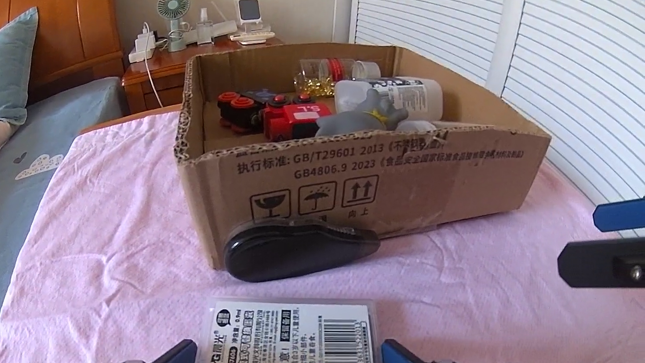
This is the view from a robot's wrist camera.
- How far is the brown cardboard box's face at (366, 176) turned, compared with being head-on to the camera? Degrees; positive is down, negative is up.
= 37
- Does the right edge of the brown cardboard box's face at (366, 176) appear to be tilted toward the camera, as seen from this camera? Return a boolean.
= false
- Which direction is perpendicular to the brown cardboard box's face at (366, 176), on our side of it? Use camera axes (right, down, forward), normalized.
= [0.33, 0.55, -0.76]
